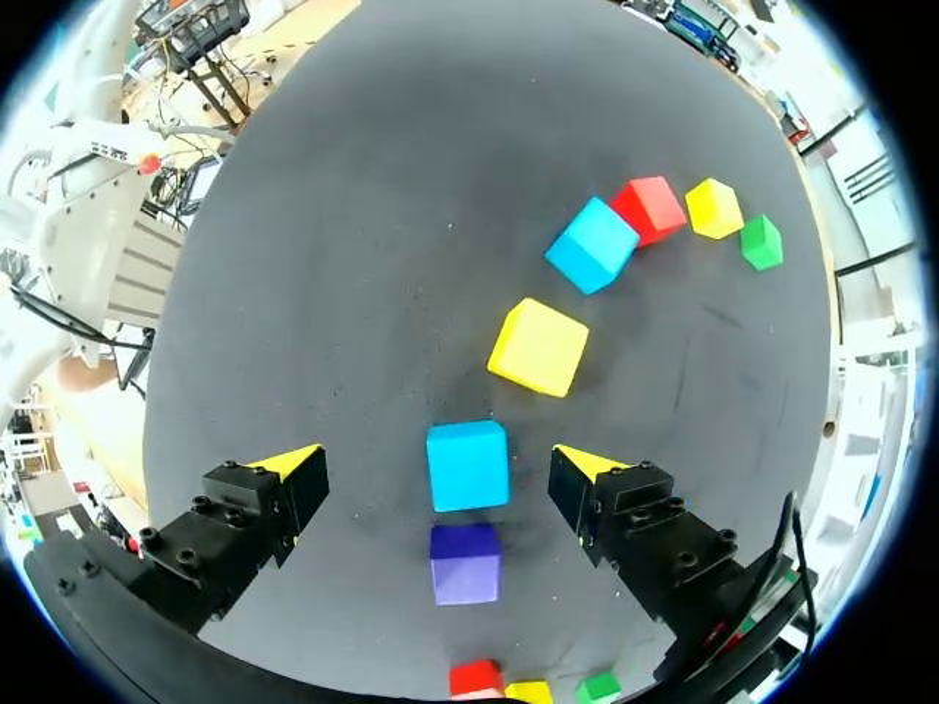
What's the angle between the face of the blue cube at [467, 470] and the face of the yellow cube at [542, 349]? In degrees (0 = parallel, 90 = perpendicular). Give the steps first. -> Normal (right, down, forward): x=0.06, y=-0.05, z=-1.00
Other normal: x=0.06, y=-0.03, z=-1.00
Result: 1 degree
